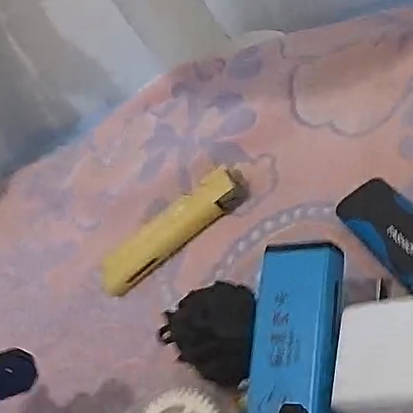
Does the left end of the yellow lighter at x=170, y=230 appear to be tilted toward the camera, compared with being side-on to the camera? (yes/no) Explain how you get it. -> Ends: left x=103, y=288; right x=240, y=176
Axis, right to left (right, down, forward): x=-0.79, y=0.59, z=0.16
Result: No
